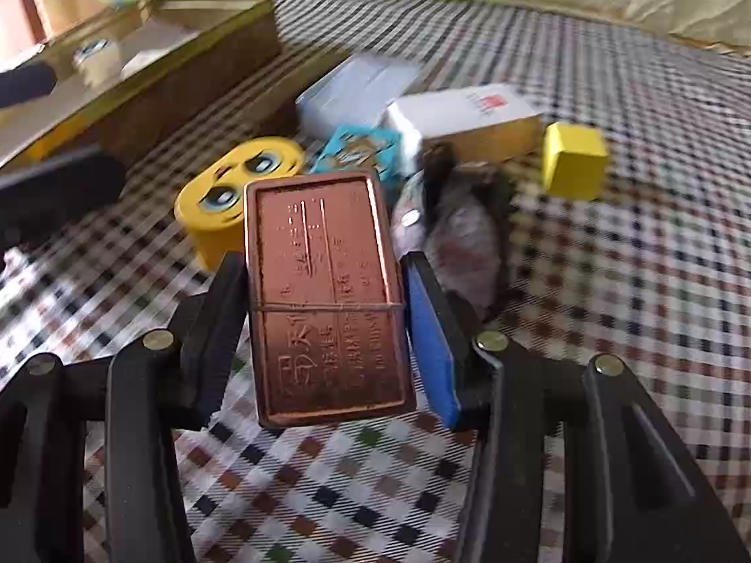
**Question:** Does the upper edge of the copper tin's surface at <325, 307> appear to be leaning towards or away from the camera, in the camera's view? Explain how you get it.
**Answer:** Normal (right, down, forward): (0.06, -0.21, -0.98)
Result: Away.

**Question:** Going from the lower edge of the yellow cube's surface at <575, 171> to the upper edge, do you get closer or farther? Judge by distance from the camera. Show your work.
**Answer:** Normal (right, down, forward): (-0.22, 0.77, -0.60)
Result: Closer.

